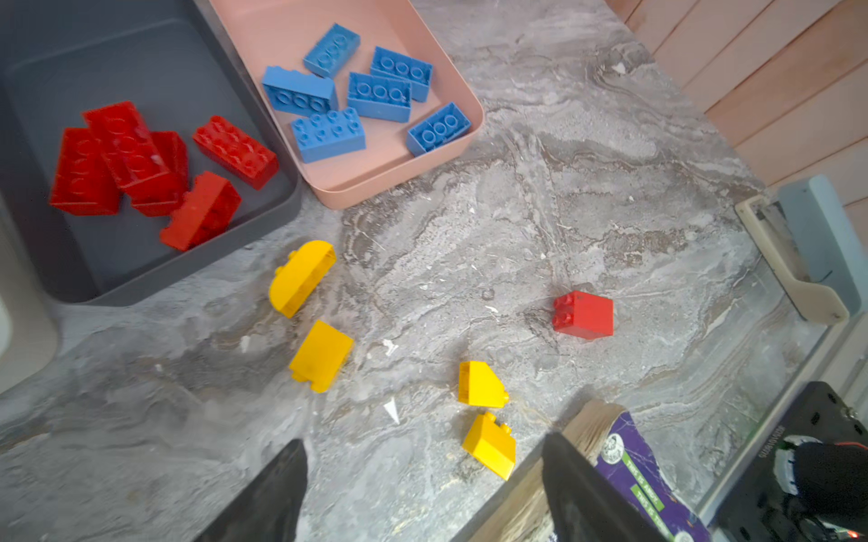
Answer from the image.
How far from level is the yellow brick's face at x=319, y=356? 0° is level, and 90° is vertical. 1 deg.
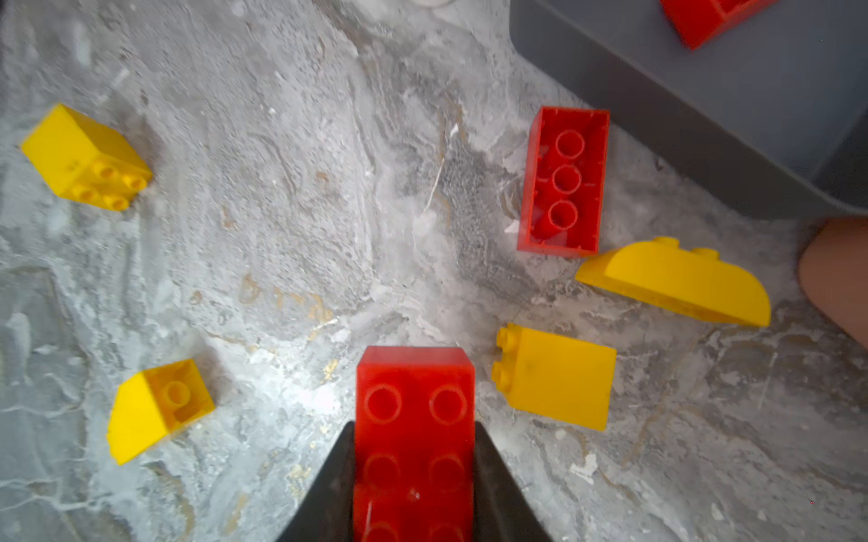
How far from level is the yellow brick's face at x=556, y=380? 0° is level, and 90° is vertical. 0 deg.
